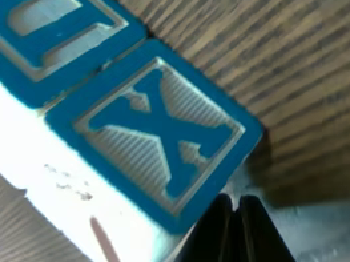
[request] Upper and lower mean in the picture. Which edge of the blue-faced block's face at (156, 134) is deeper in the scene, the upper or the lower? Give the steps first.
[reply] Normal (right, down, forward): x=0.30, y=-0.46, z=-0.84
Result: The upper edge.
